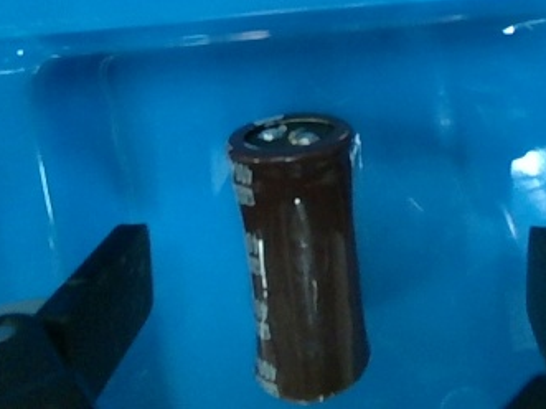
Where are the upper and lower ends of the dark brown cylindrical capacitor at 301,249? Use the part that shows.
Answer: 292,114 and 311,402
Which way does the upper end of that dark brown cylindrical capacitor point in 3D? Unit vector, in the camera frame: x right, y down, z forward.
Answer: [-0.09, -0.90, -0.43]
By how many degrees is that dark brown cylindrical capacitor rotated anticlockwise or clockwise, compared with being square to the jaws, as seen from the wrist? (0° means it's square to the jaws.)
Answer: Anticlockwise by 1 degree.
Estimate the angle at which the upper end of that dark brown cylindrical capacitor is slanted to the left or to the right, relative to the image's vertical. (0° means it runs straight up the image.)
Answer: To the left by 4 degrees.
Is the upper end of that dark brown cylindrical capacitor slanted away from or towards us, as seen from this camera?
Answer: Towards us.
